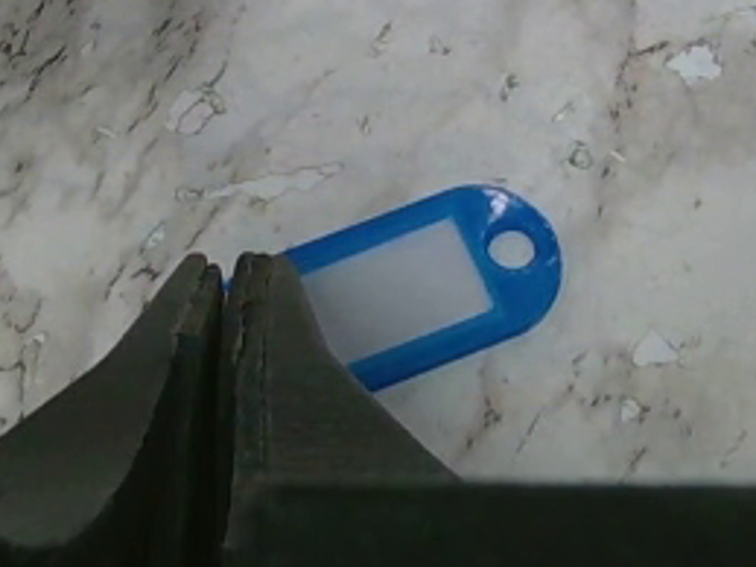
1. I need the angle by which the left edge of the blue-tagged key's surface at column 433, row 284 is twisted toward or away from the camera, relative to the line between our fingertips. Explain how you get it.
Normal (right, down, forward): [-0.05, -0.37, -0.93]
Line between the fingertips: [1.00, -0.01, 0.08]
Result: away by 7 degrees
